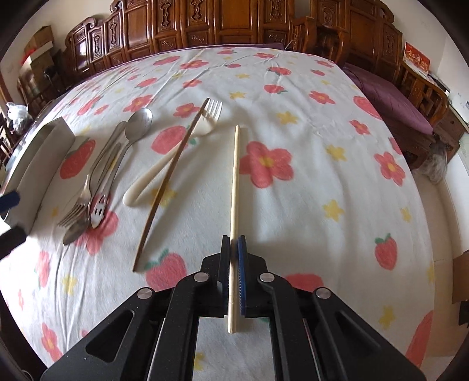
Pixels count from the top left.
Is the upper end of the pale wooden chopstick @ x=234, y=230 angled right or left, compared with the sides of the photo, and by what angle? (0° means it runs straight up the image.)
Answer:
right by 1 degree
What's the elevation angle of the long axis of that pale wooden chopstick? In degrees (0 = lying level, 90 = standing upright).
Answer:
1 degree
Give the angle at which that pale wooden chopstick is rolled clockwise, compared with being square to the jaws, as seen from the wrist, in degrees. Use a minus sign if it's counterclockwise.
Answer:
1
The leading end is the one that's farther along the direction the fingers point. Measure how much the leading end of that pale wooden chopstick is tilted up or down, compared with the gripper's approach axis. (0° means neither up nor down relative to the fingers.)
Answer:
up by 47 degrees
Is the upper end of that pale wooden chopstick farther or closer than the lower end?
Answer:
farther
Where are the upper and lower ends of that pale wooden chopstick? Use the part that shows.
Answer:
x=236, y=125 and x=232, y=333
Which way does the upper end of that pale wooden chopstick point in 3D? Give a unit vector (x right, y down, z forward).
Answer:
[0.02, -0.86, 0.51]
